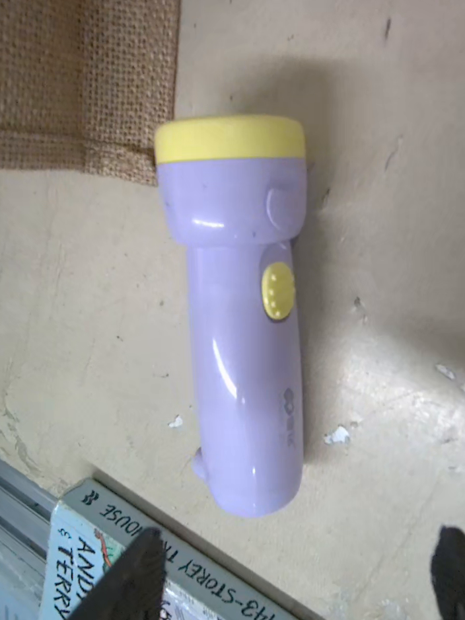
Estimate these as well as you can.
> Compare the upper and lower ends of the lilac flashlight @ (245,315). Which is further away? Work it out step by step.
Ends: lower (263,516); upper (227,115)
Axis, upper to lower (right, down, forward): (0.10, 0.95, 0.29)
Result: lower
